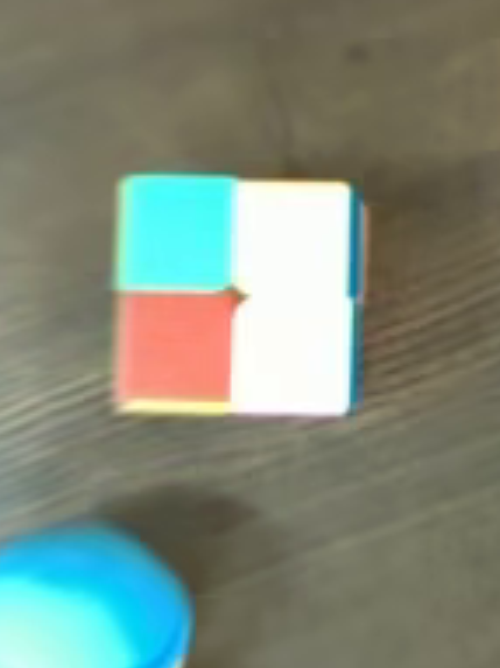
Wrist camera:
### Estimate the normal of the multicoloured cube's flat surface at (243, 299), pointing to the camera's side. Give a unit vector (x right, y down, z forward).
(-0.14, 0.00, -0.99)

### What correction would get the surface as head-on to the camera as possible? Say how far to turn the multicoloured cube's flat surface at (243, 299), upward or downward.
Turn it down by 1 deg.

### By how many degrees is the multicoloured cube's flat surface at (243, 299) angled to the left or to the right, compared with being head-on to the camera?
Left by 9 deg.

